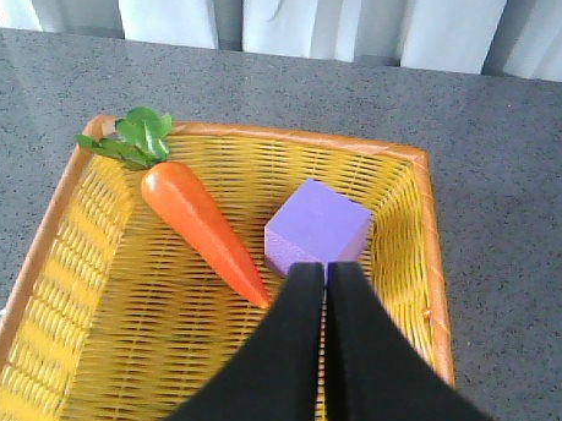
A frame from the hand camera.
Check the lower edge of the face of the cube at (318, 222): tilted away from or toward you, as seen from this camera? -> toward
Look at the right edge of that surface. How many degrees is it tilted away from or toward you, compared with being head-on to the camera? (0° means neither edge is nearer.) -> away by 5 degrees
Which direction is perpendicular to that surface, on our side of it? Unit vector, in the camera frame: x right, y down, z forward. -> [0.02, -0.57, -0.82]
